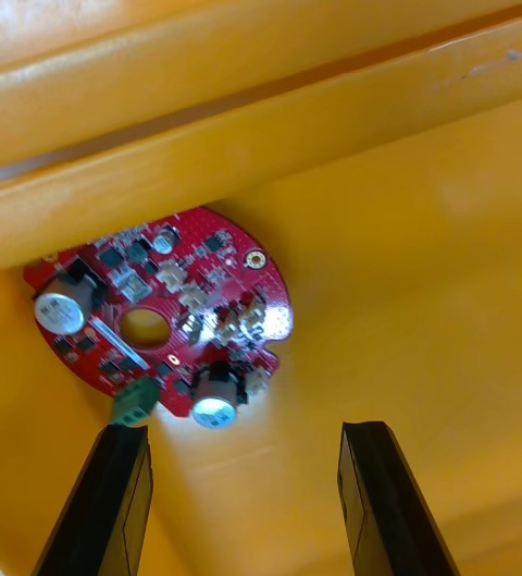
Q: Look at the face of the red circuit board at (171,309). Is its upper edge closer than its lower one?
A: Yes.
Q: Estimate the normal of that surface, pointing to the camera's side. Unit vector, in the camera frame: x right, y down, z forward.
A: x=0.01, y=0.53, z=-0.85
